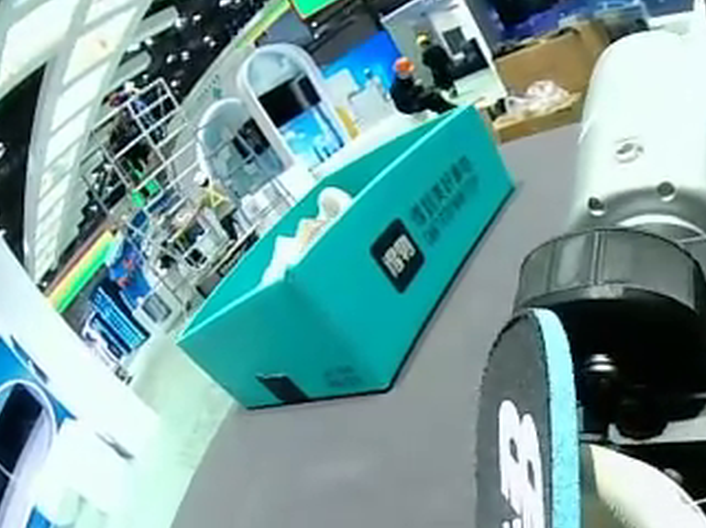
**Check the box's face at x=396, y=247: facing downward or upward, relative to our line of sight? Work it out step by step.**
Normal (right, down, forward): [0.62, -0.22, -0.75]
Result: upward

